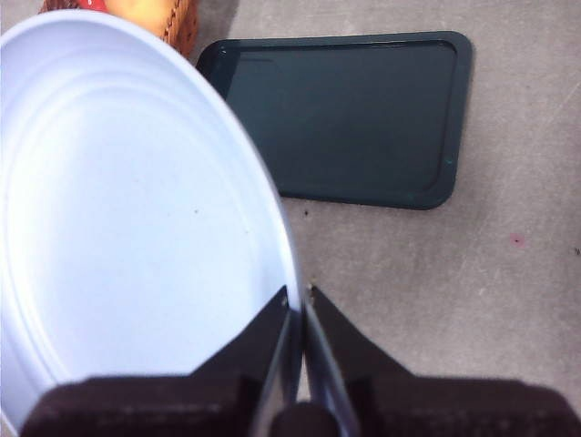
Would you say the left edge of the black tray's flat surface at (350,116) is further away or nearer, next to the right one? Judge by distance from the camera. Further away
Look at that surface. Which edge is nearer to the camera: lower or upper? The lower edge
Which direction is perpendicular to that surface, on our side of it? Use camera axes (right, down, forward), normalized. (-0.31, -0.33, -0.89)
